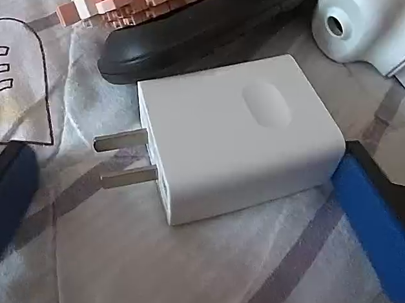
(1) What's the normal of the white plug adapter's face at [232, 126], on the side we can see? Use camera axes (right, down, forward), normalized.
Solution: (0.07, -0.59, -0.81)
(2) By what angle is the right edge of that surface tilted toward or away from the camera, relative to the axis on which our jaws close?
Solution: 1 deg away.
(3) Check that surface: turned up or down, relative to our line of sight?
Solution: Up.
